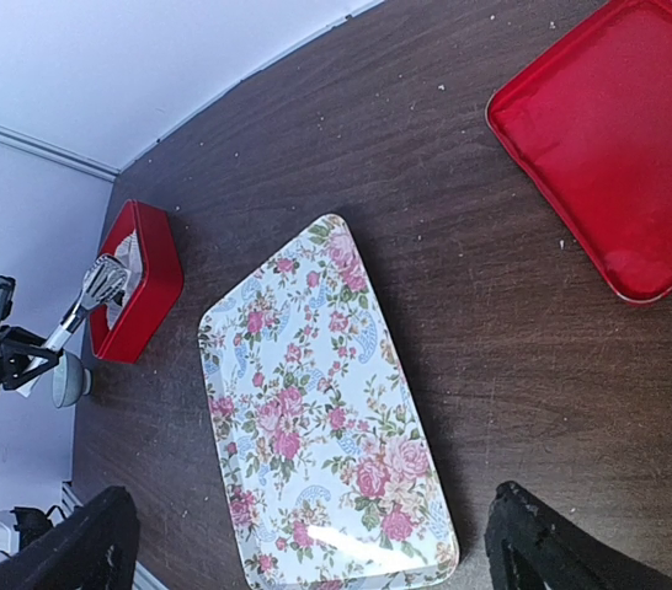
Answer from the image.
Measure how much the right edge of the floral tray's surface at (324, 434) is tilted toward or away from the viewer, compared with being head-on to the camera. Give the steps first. Normal (right, down, forward): x=-0.62, y=-0.21, z=-0.75
Result: Toward by 40°
